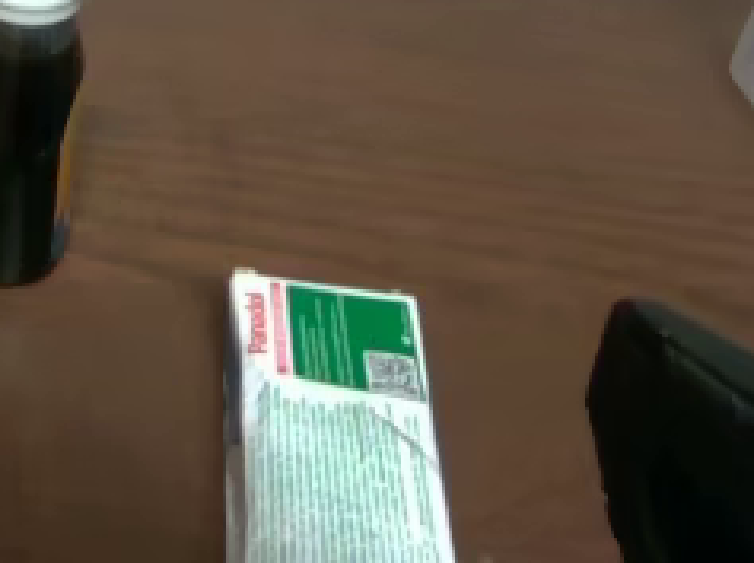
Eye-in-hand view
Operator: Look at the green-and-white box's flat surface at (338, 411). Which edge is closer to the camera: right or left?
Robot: left
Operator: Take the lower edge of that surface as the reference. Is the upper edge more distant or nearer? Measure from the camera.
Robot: more distant
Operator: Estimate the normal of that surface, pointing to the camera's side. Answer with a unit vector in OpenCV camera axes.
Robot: [0.26, -0.71, -0.66]
